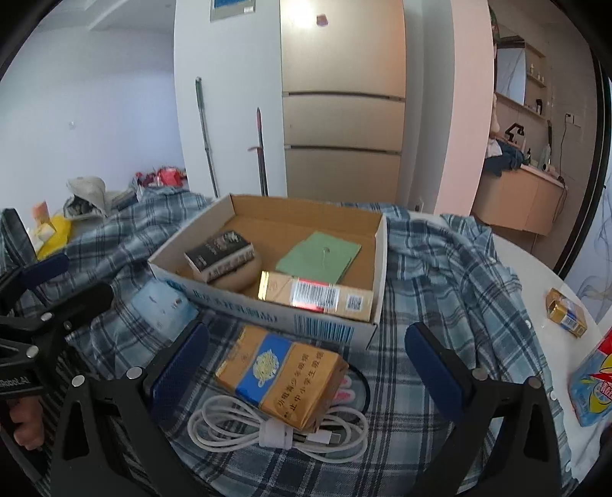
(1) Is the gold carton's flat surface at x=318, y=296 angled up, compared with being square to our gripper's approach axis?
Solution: Yes.
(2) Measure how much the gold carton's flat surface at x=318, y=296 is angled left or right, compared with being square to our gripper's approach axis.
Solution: Left by 11°.
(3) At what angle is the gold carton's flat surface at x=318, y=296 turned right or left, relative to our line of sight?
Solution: Left by 6°.
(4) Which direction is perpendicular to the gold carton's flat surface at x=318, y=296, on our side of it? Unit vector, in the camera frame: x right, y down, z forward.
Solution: [-0.16, -0.26, -0.95]
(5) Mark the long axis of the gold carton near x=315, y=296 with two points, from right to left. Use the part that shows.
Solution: x=371, y=308 and x=259, y=283
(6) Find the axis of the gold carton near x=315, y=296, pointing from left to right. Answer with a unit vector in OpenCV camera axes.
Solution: [0.96, 0.18, -0.21]
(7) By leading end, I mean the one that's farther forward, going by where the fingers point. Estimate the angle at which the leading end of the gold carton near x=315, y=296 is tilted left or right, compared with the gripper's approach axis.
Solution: Left by 75°.
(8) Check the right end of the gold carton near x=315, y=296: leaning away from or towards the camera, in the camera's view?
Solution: Towards.
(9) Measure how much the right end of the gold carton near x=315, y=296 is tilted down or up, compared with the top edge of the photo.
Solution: Down by 13°.
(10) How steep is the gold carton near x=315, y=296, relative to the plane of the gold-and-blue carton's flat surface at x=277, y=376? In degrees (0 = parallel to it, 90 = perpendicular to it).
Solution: 26°.
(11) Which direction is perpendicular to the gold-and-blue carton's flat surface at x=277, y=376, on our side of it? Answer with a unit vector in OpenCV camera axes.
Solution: [-0.44, -0.72, -0.54]
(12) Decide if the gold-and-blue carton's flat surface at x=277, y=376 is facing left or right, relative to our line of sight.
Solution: Left.
